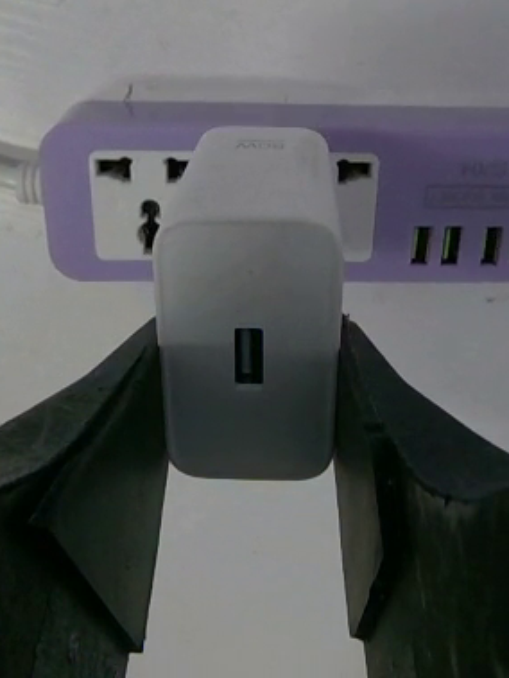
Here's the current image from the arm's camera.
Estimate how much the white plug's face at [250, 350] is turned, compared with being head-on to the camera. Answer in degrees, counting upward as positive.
-32
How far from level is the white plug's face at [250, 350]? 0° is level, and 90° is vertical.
3 degrees.
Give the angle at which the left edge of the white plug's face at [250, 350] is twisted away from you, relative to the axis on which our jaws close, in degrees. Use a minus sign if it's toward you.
0
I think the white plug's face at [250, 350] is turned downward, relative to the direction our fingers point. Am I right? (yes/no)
No.
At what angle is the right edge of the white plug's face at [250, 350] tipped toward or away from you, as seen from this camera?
3 degrees toward.
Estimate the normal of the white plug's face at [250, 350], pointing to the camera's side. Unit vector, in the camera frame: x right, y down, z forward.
[-0.03, 0.52, -0.85]
